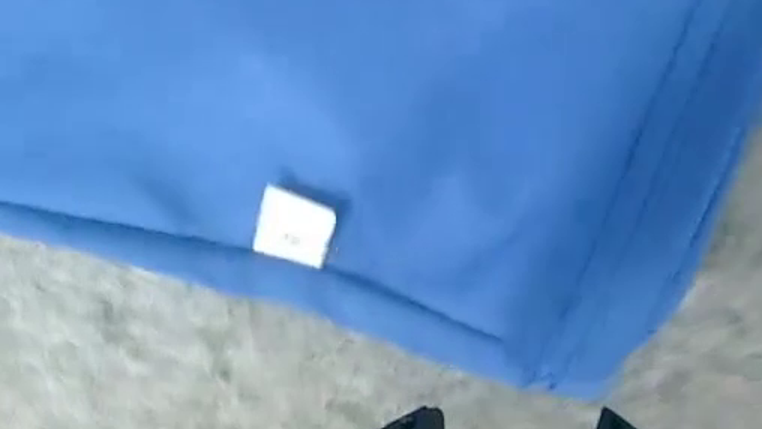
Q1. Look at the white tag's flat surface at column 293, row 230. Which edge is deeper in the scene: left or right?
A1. left

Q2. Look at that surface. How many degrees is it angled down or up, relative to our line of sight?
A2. down by 28 deg

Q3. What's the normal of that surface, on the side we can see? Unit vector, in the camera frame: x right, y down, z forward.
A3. (-0.24, 0.41, -0.88)

